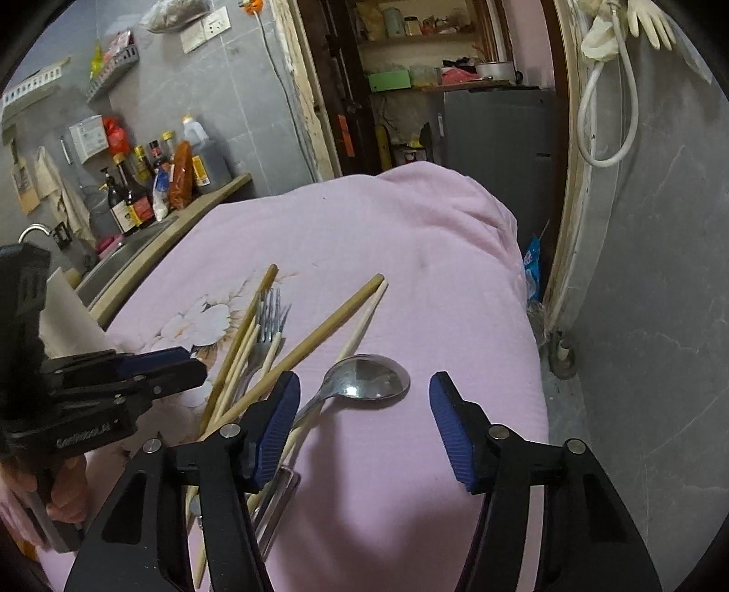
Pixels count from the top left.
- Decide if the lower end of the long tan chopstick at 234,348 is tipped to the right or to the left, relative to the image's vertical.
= to the left
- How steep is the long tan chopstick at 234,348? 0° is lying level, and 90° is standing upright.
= 1 degree
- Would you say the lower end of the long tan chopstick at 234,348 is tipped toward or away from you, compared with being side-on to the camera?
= toward me
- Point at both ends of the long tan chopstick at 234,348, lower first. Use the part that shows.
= 201,433 and 275,265
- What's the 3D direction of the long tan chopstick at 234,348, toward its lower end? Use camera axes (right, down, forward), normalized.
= x=-0.11, y=0.70, z=-0.70
